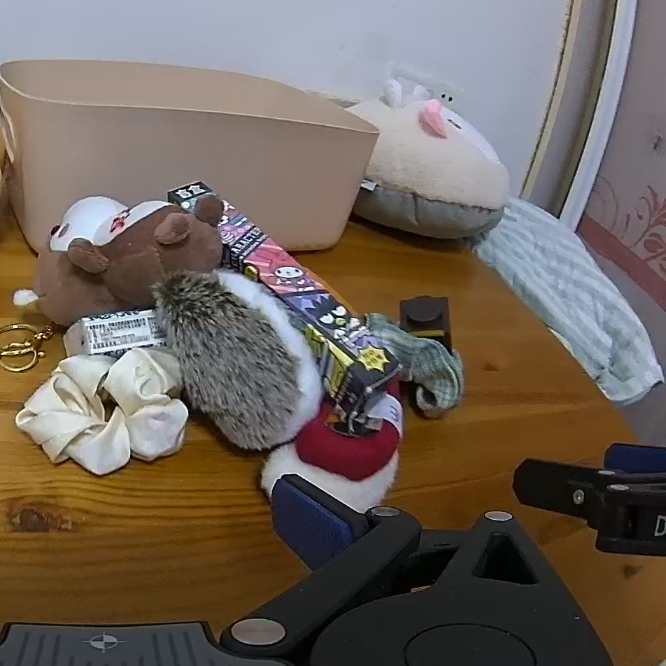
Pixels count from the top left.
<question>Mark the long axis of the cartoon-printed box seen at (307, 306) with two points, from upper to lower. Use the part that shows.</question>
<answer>(216, 206) and (392, 412)</answer>
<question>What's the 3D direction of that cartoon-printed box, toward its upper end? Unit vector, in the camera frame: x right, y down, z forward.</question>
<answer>(-0.59, -0.69, 0.41)</answer>
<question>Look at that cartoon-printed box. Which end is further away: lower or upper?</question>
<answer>upper</answer>
